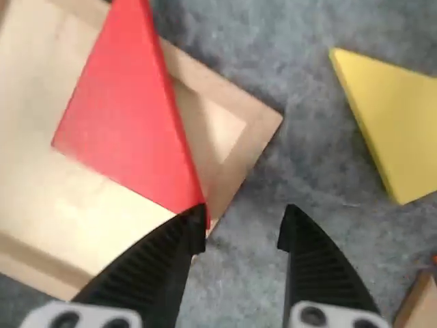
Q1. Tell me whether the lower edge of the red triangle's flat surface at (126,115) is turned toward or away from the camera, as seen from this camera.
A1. away

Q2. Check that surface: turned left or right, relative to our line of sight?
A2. left

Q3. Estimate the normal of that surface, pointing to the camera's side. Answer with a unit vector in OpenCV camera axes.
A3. (-0.16, 0.34, -0.93)

